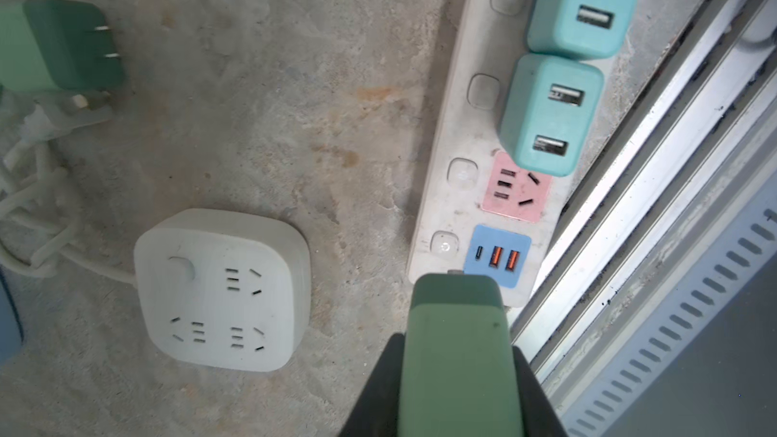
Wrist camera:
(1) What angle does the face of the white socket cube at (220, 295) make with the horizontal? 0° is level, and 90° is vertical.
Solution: 1°
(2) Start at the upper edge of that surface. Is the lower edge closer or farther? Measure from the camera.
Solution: farther
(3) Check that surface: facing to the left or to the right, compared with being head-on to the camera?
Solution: to the left
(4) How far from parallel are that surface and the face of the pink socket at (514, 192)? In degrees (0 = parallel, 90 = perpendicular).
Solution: 1°
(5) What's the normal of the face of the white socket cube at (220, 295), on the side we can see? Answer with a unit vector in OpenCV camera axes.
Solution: [-0.18, 0.45, -0.88]
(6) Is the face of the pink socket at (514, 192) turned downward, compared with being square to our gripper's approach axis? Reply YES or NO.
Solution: NO
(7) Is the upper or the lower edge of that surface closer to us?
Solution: the upper edge
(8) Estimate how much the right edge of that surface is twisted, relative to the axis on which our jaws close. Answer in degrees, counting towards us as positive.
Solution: 2
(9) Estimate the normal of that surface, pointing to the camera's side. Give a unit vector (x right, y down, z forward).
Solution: [-0.19, 0.45, -0.87]
